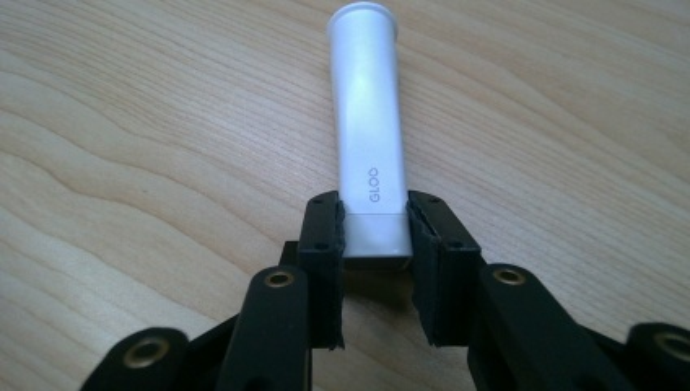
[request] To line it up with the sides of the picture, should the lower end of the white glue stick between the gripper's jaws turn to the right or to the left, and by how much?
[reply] Turn it left by 4 degrees
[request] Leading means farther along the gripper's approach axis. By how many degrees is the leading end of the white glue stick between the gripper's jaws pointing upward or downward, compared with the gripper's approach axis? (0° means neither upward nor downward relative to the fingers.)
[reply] Up by 53 degrees
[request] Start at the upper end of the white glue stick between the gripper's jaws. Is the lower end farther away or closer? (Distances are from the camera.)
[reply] Closer
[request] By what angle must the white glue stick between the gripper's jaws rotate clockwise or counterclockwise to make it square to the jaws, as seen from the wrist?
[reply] Turn it CW by 3 degrees
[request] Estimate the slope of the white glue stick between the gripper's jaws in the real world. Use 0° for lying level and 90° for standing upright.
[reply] 5 degrees
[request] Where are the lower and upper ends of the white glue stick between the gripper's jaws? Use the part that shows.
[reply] (377,259) and (360,1)
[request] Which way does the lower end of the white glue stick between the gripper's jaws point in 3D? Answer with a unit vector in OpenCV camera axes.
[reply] x=0.04, y=0.94, z=-0.33
